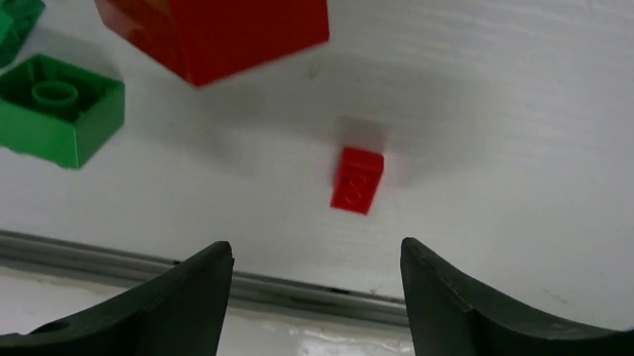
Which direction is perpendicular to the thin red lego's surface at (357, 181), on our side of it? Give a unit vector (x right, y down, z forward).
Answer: [-0.18, 0.53, -0.83]
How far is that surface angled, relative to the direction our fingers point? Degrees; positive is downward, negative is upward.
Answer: -15
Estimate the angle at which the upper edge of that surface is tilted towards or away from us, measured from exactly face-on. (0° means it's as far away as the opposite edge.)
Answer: towards by 33°
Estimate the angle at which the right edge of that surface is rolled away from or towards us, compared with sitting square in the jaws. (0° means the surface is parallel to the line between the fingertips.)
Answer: towards by 9°
